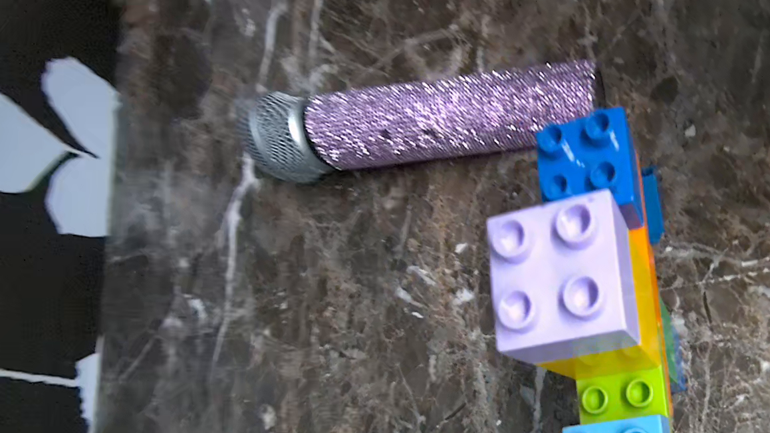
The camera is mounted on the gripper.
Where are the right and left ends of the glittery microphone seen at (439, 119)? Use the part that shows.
(601, 91) and (248, 152)
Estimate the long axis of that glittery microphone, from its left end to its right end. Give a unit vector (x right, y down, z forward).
[0.78, -0.16, -0.60]
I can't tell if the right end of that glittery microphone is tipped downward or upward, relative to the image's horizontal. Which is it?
Up.
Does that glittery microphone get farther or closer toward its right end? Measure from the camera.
Closer.
